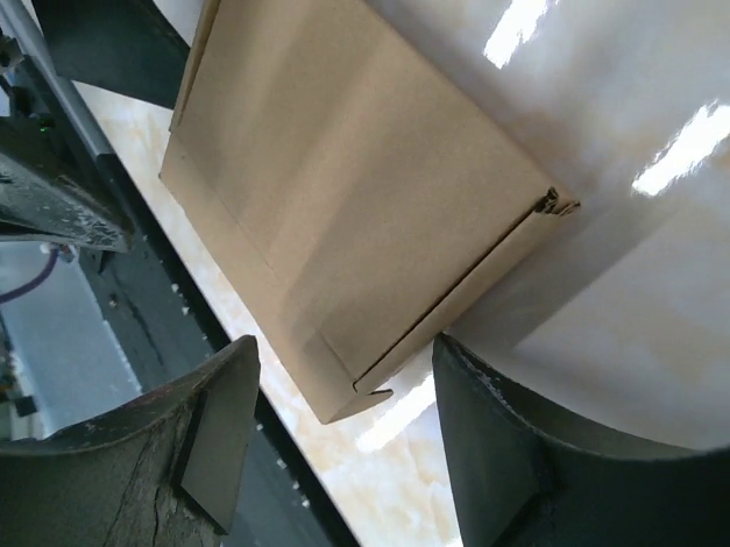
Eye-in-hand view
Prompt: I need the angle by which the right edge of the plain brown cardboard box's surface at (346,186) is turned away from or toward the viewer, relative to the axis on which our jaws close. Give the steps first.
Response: Normal (right, down, forward): x=-0.61, y=0.16, z=-0.78
Line between the fingertips: x=1.00, y=0.01, z=0.03
Result: 39° toward the viewer

